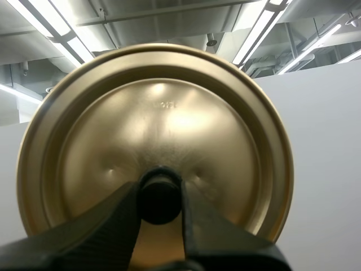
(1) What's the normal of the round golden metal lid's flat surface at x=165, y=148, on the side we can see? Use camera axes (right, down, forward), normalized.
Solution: [0.04, 0.03, -1.00]
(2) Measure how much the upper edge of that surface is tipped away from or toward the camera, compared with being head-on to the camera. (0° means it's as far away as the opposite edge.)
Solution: 5° toward
